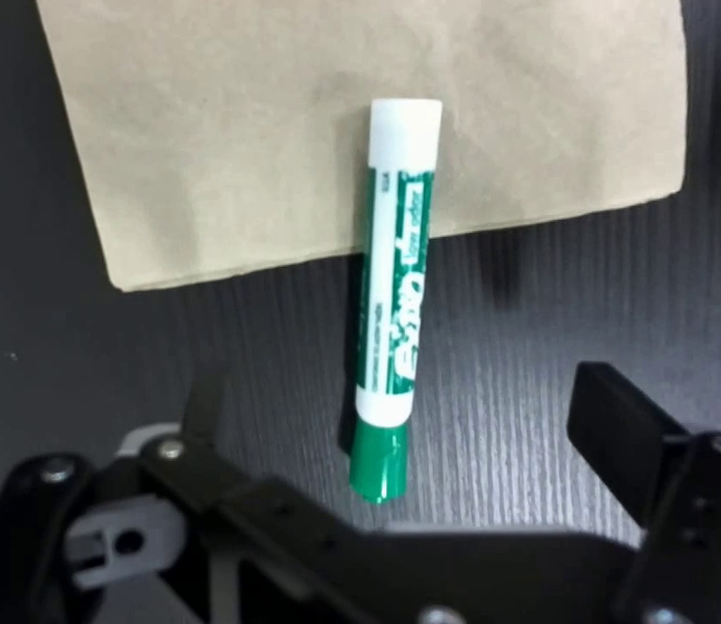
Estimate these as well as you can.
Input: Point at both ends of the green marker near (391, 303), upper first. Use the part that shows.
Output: (406, 99) and (377, 503)
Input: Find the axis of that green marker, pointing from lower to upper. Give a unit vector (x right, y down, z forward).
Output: (0.05, -0.95, -0.30)
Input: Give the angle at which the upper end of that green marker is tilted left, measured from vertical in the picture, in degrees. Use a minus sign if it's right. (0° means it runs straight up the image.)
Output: -4
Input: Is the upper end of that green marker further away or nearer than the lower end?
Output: nearer
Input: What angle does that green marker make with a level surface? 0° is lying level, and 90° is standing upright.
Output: 0 degrees
